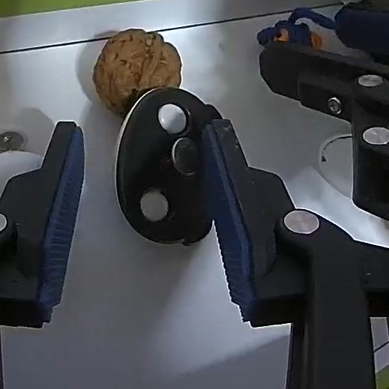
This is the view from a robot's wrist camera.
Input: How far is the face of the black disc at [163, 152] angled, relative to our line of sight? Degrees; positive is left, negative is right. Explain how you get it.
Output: Normal (right, down, forward): [0.39, -0.01, -0.92]
Result: -19
